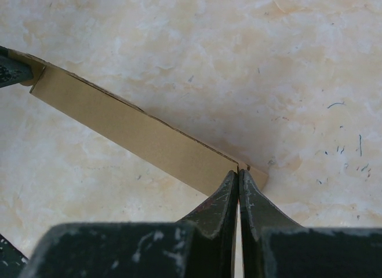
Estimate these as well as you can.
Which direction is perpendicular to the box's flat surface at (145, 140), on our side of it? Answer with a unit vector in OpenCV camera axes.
(-0.51, 0.00, -0.86)
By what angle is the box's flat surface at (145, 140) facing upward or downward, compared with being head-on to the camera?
downward by 1°
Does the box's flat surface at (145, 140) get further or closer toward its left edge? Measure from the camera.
further
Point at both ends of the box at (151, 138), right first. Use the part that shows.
(258, 197) and (4, 56)
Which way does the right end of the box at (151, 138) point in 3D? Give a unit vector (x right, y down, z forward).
(0.79, 0.42, -0.44)
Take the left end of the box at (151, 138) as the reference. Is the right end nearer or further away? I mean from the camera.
nearer
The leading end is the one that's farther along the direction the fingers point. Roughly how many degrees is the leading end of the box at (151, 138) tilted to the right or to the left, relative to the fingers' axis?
to the left by 60°
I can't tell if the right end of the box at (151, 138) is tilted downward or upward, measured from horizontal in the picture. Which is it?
downward
